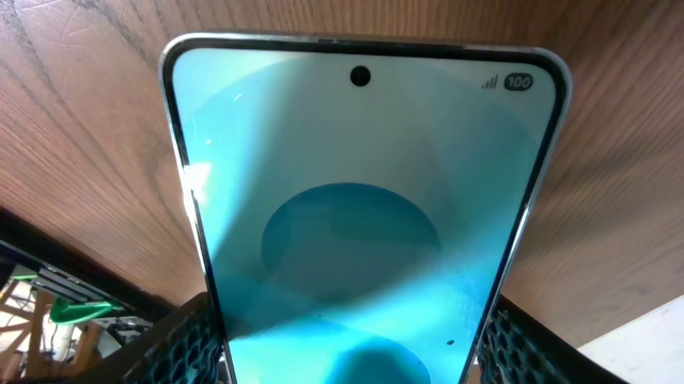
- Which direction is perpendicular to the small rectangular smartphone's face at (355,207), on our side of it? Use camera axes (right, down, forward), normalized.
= [-0.07, 0.47, -0.88]
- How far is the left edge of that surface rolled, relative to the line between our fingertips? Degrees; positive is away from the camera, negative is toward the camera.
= 4
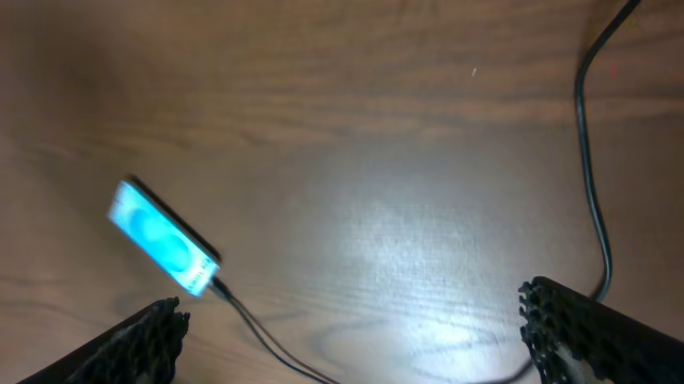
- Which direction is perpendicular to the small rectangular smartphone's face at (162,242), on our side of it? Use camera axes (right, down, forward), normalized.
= [-0.33, 0.31, -0.89]
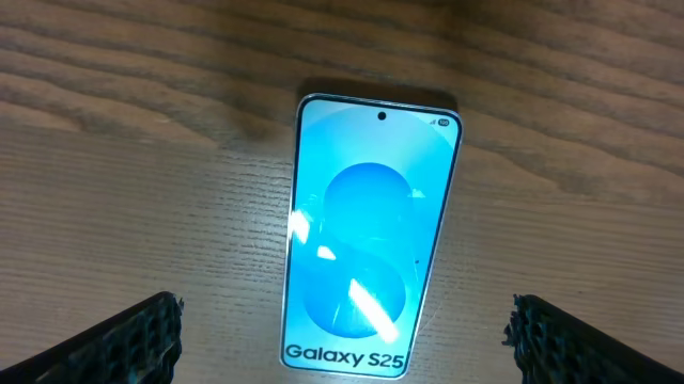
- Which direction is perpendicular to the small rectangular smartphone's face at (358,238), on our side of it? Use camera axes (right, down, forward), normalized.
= [-0.01, 0.33, -0.94]
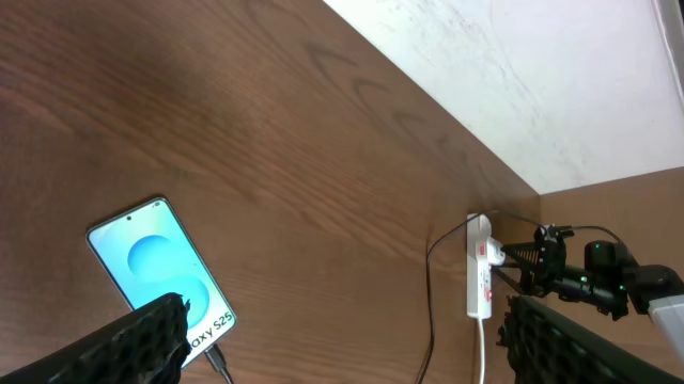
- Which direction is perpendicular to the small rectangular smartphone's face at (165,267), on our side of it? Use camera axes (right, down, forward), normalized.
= [0.65, -0.15, -0.75]
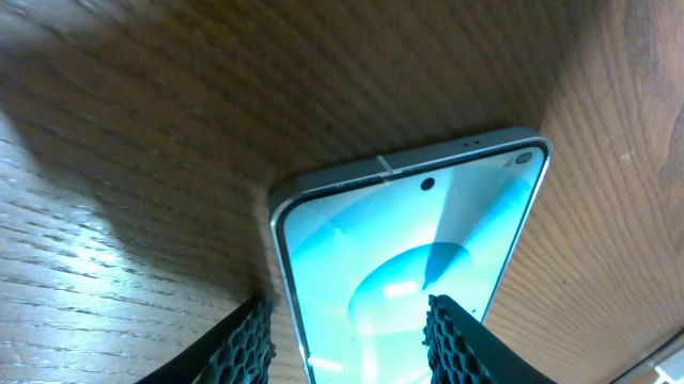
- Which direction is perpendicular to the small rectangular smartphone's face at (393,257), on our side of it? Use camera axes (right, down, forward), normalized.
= [0.33, 0.58, -0.75]
